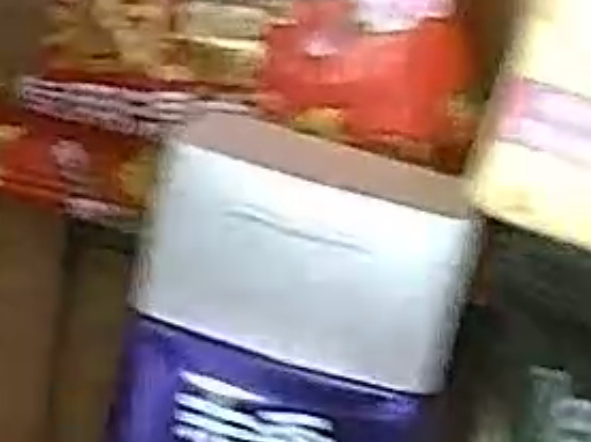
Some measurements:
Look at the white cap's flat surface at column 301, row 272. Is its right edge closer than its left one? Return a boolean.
True
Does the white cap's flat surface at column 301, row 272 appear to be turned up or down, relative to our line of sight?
Down.
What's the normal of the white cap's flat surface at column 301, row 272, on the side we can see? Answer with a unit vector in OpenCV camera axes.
(-0.24, 0.19, -0.95)
